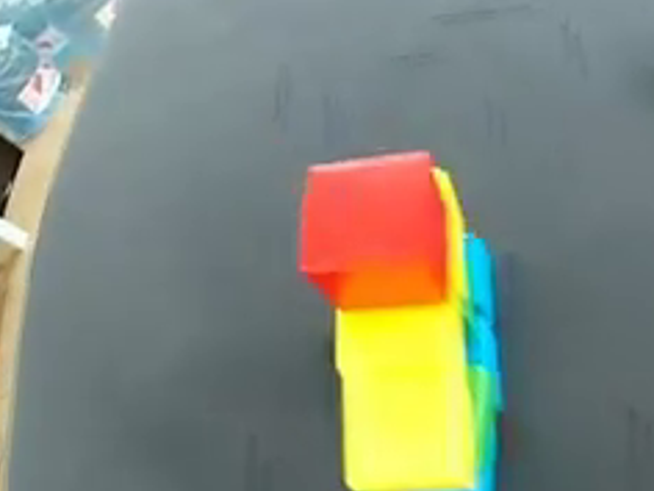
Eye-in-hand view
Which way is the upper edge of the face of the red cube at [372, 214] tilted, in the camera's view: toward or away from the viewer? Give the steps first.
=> Normal (right, down, forward): x=-0.31, y=-0.44, z=-0.84
Result: Away.
